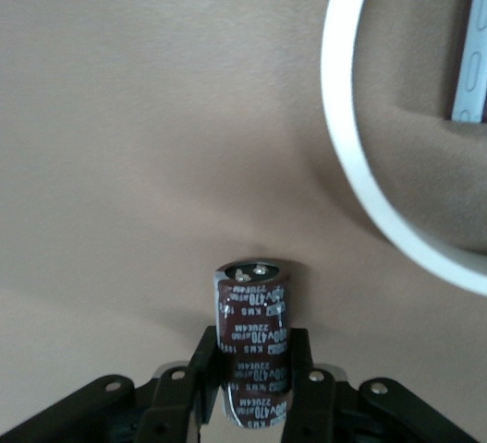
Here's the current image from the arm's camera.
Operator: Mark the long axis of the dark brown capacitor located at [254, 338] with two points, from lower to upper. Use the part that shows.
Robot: [256, 428] and [252, 259]
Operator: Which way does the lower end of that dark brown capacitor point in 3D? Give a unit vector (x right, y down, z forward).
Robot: (0.02, 1.00, 0.06)
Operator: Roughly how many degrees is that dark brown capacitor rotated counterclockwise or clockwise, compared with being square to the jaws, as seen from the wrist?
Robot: 0°.
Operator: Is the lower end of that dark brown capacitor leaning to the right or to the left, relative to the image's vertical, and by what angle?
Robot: To the right by 1°.
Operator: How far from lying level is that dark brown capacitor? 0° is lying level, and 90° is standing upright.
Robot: 14°.
